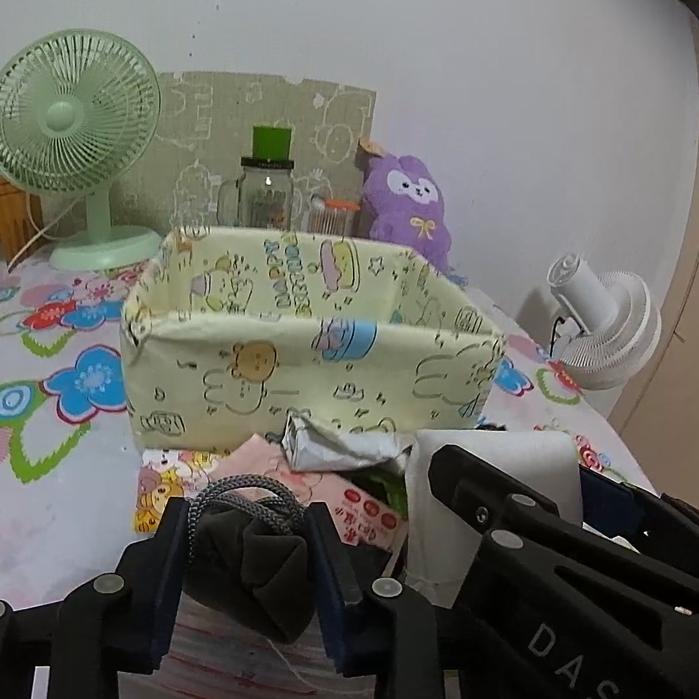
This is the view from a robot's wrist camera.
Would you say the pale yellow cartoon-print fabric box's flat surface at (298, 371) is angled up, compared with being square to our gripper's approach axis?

no

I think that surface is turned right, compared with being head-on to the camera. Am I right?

yes

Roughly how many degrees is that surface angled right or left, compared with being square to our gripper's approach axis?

0°

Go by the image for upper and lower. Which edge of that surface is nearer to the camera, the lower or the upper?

upper

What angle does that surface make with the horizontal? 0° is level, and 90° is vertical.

88°

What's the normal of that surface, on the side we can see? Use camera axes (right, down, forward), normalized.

[0.21, 0.56, -0.80]

